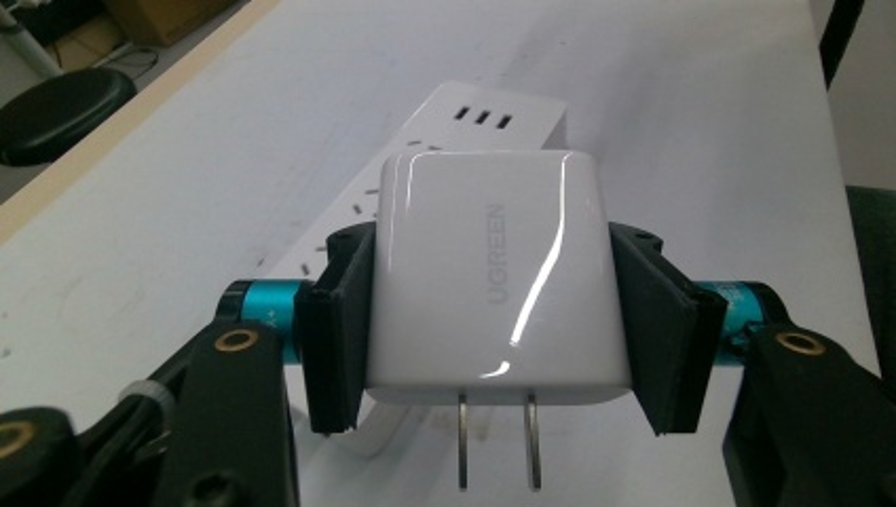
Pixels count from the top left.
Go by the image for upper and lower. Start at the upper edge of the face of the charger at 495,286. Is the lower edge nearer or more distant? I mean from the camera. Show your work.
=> Normal (right, down, forward): x=-0.05, y=-0.41, z=-0.91
Result: Nearer
